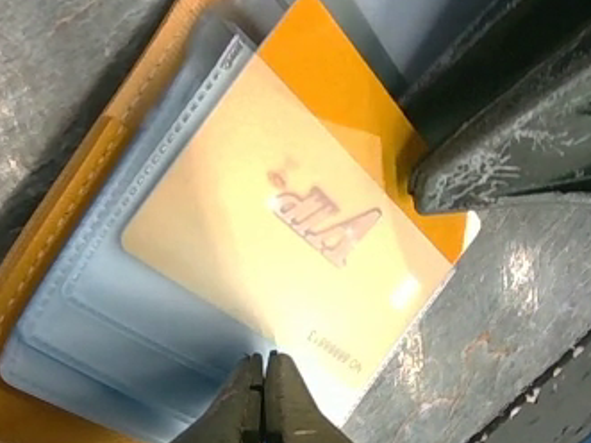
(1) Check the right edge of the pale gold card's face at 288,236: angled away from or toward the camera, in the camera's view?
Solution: Away
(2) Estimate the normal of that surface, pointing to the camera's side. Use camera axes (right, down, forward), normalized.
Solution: [0.59, 0.33, -0.74]
